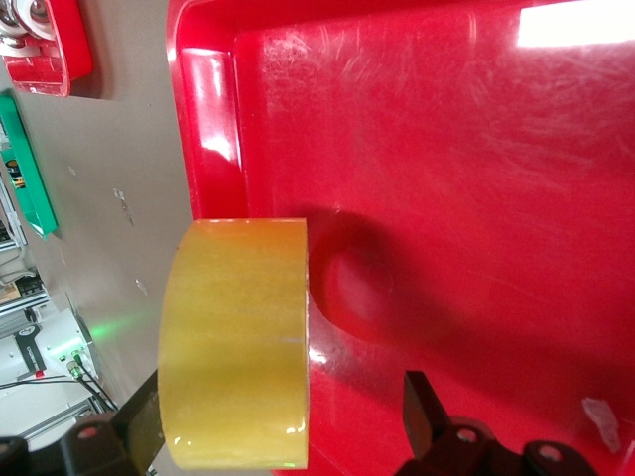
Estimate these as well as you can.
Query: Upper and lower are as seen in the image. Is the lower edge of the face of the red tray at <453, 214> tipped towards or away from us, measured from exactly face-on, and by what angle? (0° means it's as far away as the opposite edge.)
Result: 17° away
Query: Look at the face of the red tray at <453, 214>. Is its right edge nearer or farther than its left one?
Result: nearer
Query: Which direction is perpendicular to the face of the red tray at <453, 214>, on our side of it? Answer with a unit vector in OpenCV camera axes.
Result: x=-0.72, y=0.30, z=-0.63
